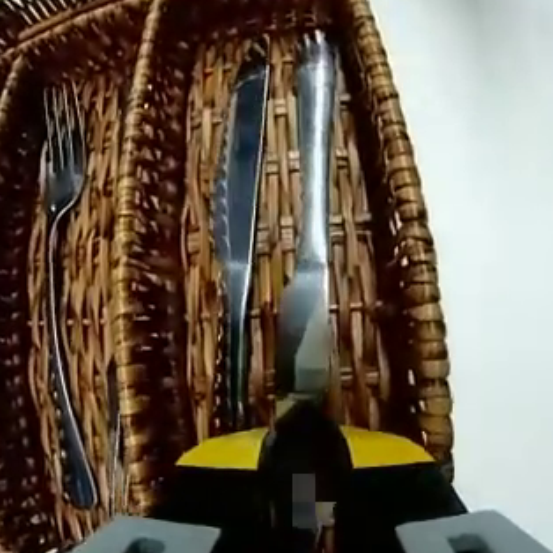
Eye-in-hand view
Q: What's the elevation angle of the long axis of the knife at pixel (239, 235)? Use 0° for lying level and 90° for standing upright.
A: 0 deg
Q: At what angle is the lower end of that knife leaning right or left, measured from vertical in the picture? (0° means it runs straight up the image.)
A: 3 deg left
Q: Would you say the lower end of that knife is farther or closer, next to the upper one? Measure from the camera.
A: closer
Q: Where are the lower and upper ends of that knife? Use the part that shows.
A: (235, 428) and (253, 42)
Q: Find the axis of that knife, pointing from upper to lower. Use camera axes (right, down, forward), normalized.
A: [-0.02, 0.99, -0.16]
